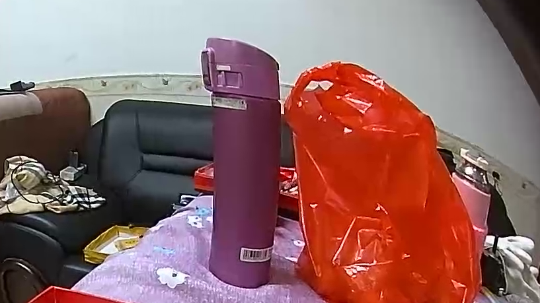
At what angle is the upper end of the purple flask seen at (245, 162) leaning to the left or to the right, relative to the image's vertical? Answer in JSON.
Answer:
{"direction": "left", "degrees": 1}
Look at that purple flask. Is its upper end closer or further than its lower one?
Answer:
Closer.
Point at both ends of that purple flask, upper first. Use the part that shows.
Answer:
(235, 39) and (238, 287)
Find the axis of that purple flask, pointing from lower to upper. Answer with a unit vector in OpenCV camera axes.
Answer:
(0.08, -0.99, -0.11)
